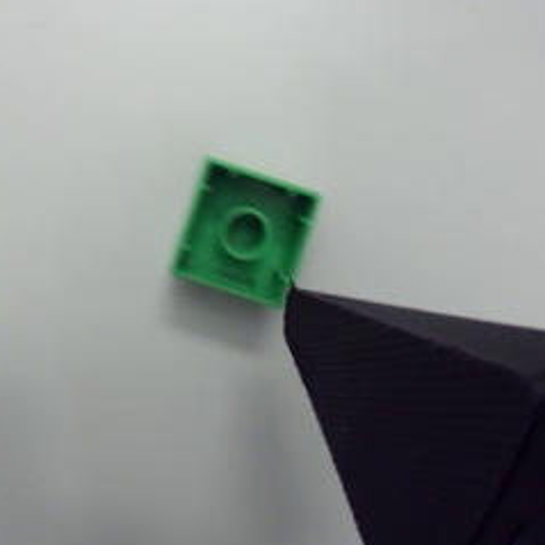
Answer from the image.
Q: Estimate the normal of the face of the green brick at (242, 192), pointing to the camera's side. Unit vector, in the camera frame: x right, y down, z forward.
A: x=0.13, y=0.20, z=-0.97
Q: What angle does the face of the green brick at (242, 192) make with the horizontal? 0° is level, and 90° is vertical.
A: 1°
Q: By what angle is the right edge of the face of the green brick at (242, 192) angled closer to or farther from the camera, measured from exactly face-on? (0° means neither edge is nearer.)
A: 4° farther
